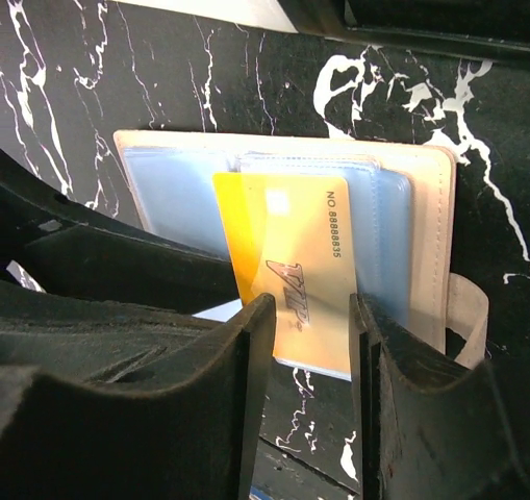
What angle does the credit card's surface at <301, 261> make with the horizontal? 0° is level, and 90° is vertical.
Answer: 9 degrees
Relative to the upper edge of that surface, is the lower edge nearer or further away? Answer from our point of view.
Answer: further away
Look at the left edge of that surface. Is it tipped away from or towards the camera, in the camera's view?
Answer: away
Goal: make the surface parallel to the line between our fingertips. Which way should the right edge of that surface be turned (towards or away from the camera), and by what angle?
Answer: turn it away from the camera by 24 degrees
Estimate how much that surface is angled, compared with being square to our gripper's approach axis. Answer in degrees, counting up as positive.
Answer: 20
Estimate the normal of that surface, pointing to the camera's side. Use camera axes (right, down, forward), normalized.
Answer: [-0.52, 0.45, -0.73]
